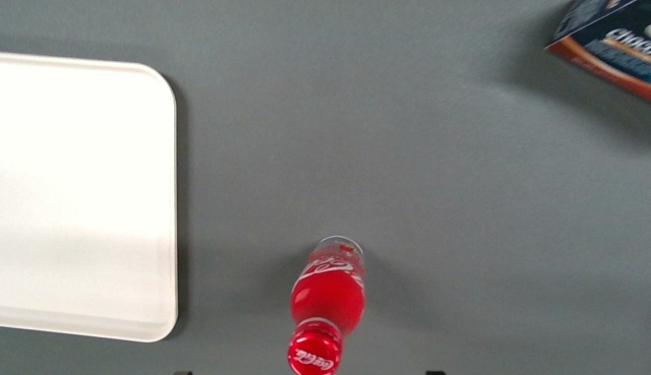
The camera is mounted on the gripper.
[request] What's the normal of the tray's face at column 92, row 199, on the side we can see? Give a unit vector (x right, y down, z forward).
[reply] [-0.07, 0.08, -0.99]
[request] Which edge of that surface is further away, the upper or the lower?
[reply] the lower edge
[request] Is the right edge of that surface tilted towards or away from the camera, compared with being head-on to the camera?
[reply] towards the camera
